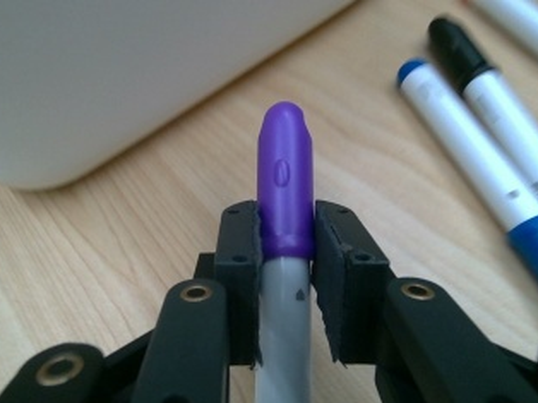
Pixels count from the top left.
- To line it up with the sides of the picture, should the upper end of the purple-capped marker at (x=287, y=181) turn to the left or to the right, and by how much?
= turn it 1 degree left
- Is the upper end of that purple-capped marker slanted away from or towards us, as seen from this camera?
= away
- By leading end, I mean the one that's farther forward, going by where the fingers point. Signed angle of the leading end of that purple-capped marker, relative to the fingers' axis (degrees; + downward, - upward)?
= -55
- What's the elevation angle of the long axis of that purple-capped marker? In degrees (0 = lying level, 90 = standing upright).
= 13 degrees
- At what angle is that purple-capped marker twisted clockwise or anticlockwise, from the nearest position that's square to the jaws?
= 3 degrees clockwise
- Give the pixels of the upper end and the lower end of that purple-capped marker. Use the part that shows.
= (x=288, y=101) and (x=285, y=258)
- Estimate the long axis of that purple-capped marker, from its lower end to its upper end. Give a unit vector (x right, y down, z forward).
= x=0.04, y=-0.95, z=0.31
